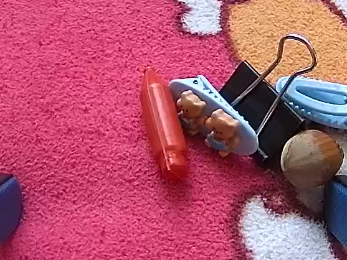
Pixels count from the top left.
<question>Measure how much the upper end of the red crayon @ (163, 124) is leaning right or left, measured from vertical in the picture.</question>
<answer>14 deg left</answer>
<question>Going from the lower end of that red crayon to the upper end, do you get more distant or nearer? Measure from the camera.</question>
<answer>more distant</answer>
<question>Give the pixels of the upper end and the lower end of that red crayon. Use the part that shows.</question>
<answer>(149, 67) and (177, 180)</answer>
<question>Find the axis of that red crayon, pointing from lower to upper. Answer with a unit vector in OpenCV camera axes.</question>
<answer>[-0.22, -0.82, 0.53]</answer>
